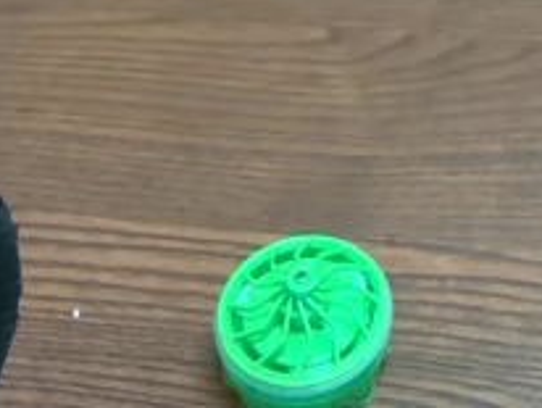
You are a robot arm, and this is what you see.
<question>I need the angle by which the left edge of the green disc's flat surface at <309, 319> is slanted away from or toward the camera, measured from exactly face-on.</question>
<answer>4° away</answer>
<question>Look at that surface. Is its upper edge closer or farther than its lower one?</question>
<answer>farther</answer>
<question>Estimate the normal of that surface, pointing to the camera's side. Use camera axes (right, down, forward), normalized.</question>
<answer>x=-0.08, y=-0.65, z=-0.76</answer>
